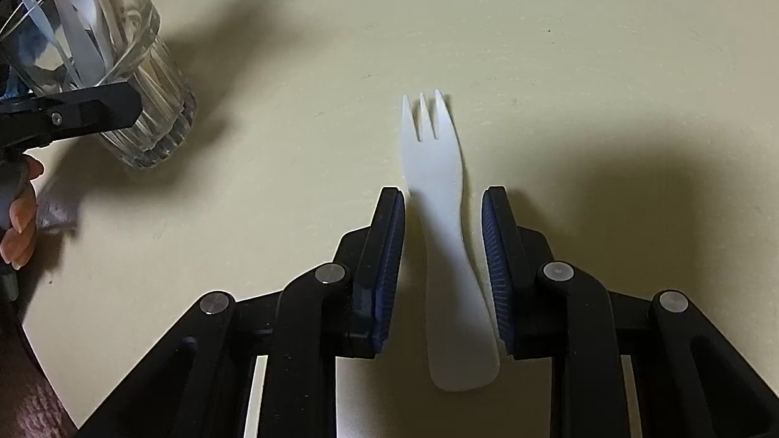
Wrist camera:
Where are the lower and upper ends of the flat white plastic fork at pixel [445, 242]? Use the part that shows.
[472, 389] and [419, 92]
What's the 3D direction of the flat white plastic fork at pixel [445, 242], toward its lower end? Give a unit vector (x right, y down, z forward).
x=0.09, y=0.91, z=-0.40
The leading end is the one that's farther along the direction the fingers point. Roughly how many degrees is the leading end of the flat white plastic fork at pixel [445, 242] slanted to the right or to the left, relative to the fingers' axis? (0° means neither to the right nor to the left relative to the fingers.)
11 deg to the left
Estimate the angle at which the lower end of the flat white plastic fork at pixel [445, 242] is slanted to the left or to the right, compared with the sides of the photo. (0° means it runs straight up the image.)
10 deg to the right
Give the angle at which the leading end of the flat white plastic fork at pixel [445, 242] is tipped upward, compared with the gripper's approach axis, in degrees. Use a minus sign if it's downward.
35
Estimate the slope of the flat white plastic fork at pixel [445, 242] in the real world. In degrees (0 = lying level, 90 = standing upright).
0 deg
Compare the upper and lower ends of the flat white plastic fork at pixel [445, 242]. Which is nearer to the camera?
the lower end
